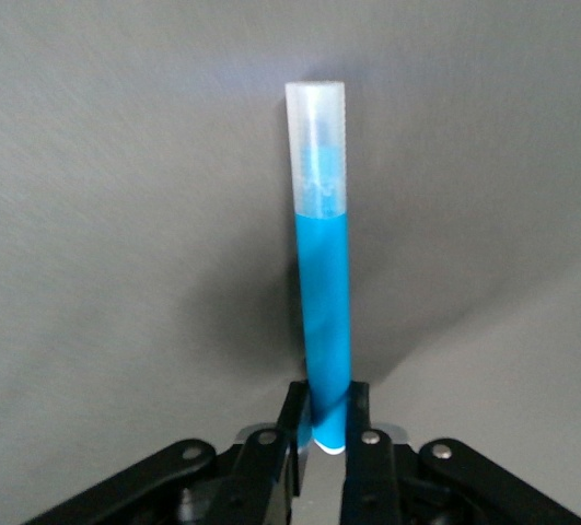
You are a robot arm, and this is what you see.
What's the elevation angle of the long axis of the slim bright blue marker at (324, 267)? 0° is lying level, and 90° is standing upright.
1°.
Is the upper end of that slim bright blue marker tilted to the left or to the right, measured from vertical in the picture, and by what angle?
2° left.
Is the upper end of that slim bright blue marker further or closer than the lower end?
Closer.
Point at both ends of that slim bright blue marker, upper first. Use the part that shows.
(316, 82) and (331, 453)
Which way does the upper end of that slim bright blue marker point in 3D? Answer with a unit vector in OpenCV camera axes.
[-0.07, -0.90, -0.42]
